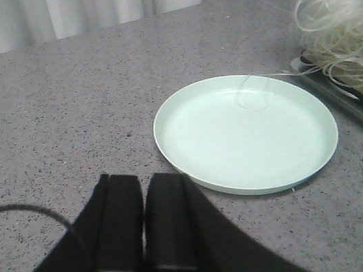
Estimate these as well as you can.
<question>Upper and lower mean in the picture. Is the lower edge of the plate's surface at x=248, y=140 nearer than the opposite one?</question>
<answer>yes</answer>
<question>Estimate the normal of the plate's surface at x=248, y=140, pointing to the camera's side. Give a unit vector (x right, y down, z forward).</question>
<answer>x=-0.07, y=-0.74, z=-0.67</answer>
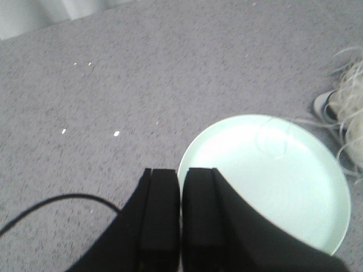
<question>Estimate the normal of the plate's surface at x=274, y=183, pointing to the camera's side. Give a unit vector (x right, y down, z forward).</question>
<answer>x=-0.08, y=-0.44, z=-0.90</answer>
